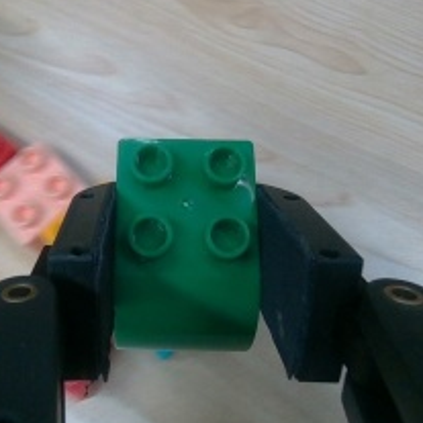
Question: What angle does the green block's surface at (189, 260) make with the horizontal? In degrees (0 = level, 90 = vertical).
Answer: 8°

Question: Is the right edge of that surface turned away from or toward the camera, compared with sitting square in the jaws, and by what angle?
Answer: toward by 2°

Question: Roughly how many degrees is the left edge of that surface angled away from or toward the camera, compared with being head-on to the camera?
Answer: toward by 5°

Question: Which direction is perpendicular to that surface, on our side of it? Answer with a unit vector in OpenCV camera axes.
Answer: x=0.13, y=-0.22, z=-0.97

